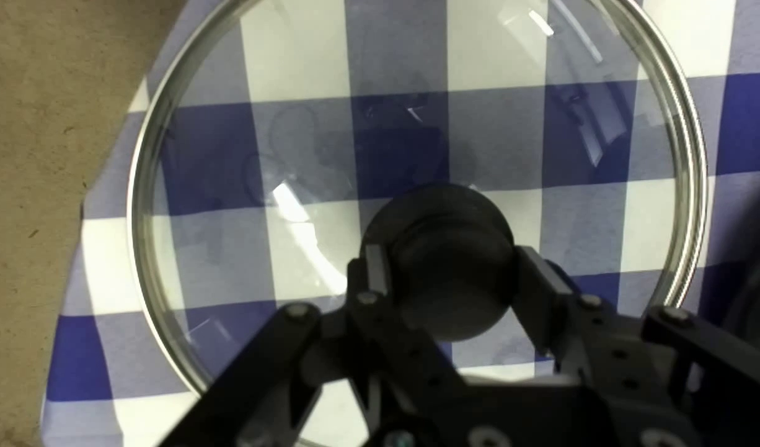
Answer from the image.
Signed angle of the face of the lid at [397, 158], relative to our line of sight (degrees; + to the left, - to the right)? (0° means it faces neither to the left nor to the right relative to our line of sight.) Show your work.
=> Normal (right, down, forward): x=0.10, y=0.26, z=-0.96
Result: -8
